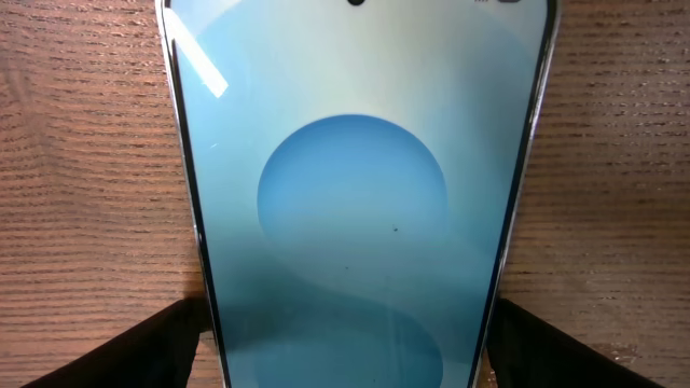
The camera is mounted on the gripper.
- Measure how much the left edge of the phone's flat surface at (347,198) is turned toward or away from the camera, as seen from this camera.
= toward by 1 degree
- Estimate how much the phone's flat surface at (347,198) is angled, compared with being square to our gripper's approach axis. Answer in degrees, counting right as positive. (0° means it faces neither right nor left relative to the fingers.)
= 0
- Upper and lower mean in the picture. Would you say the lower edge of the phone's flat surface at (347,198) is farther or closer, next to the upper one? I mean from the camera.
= farther
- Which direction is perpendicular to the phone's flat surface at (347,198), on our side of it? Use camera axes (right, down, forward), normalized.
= [0.00, 0.36, -0.93]
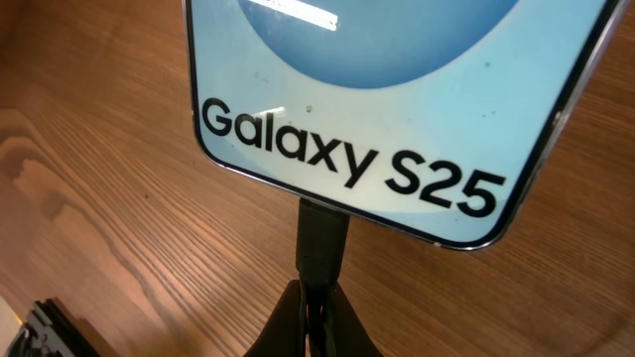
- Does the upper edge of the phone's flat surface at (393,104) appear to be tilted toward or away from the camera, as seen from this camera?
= toward
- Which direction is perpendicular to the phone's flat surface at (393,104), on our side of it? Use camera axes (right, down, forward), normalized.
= [-0.39, 0.36, -0.85]
